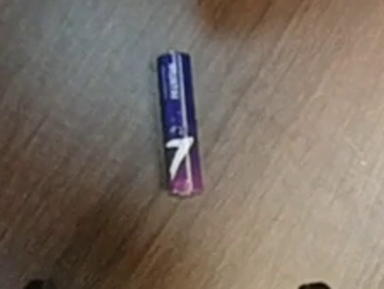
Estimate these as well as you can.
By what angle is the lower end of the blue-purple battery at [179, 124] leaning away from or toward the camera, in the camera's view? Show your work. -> Ends: lower [186, 196]; upper [172, 51]
Axis, upper to lower (right, down, forward): x=0.10, y=0.99, z=-0.04
Result: 5 deg toward
